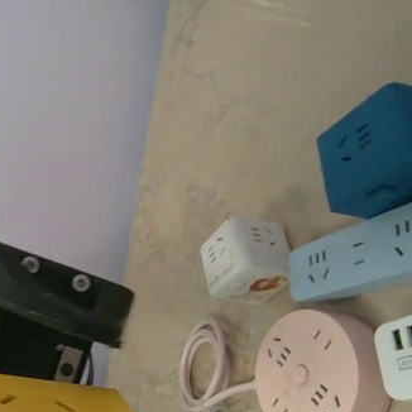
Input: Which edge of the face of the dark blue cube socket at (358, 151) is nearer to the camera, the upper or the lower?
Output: the lower edge
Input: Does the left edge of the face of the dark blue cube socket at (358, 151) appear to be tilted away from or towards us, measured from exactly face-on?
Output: away from us
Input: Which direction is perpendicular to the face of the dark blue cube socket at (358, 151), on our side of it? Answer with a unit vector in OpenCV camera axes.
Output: (-0.85, -0.18, -0.50)
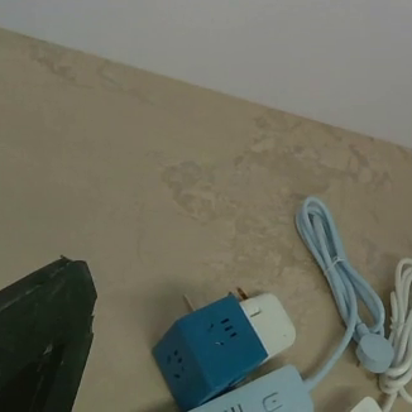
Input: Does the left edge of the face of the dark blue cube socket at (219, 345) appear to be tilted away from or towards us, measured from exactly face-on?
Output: towards us
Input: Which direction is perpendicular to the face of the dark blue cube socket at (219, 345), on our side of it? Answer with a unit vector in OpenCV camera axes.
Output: (0.39, -0.55, -0.74)
